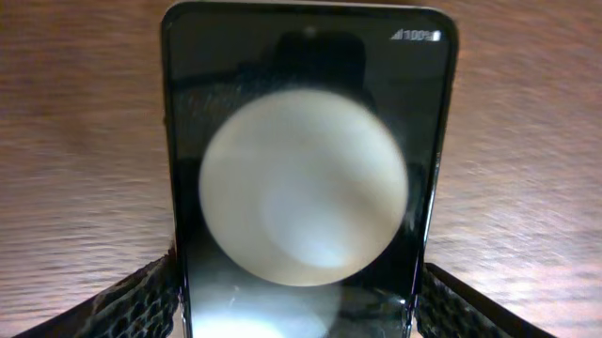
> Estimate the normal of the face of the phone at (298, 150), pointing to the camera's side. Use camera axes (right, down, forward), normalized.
x=0.02, y=0.25, z=-0.97
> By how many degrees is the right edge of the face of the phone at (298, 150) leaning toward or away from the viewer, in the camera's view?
Away from the viewer by 1 deg.
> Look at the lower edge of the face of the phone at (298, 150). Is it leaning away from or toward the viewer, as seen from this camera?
Away from the viewer.
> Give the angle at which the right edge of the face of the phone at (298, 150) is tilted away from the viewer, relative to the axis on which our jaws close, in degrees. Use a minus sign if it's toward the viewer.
1
